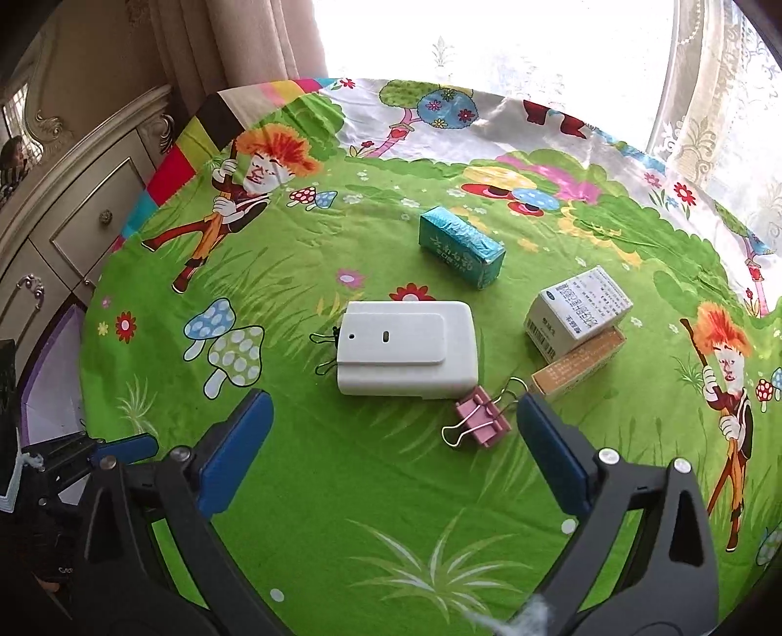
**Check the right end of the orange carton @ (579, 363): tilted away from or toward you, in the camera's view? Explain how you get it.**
Ends: right (621, 331); left (534, 393)
Axis, left to right (right, down, forward): [0.92, -0.35, 0.16]
Result: Away.

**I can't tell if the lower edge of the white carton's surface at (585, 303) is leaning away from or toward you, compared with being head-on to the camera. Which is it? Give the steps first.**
Normal (right, down, forward): [-0.07, -0.58, -0.81]
Result: Toward.

